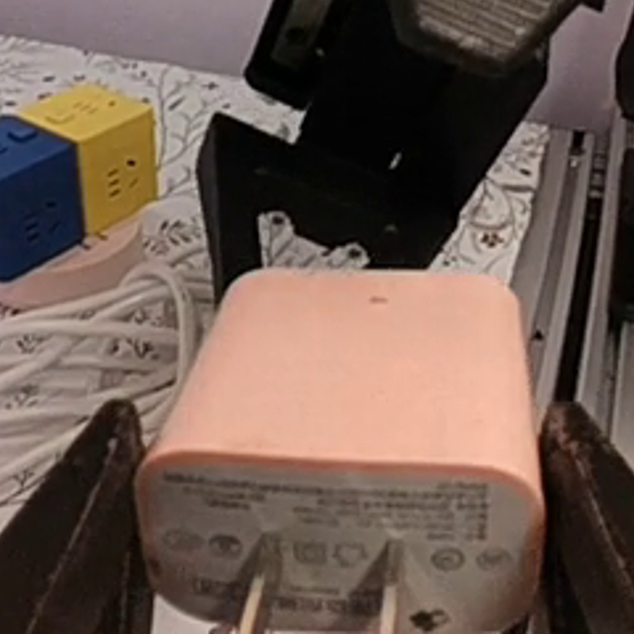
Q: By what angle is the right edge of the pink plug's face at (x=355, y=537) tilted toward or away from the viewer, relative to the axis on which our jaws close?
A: Toward by 5°
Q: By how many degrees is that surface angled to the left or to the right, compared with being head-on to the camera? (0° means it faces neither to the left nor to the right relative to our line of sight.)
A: Left by 5°
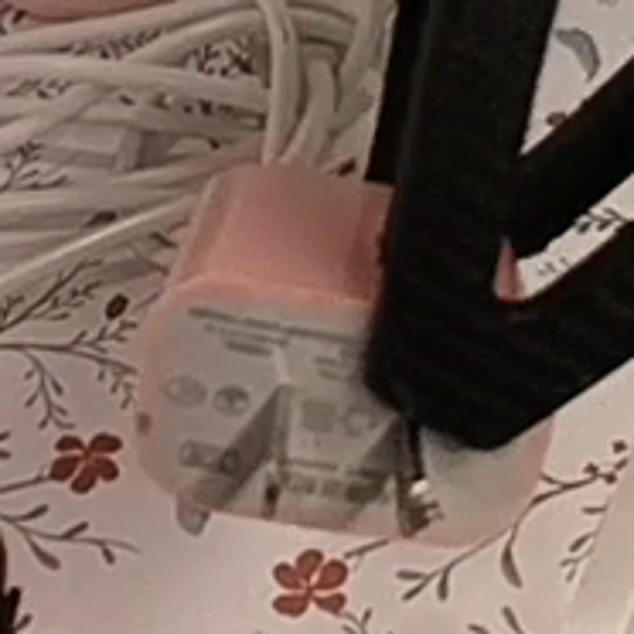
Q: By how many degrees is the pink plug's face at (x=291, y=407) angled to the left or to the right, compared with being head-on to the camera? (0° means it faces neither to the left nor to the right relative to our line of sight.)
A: Left by 5°
